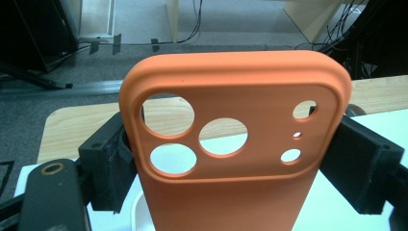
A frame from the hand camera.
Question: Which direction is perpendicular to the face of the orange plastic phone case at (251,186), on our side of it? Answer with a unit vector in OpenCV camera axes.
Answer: (0.04, 0.50, -0.87)

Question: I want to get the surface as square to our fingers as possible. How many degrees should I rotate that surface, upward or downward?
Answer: Turn it 12° up.

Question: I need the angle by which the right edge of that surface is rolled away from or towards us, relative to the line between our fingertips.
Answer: 2° away.

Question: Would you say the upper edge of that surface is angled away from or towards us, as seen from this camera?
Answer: Towards.

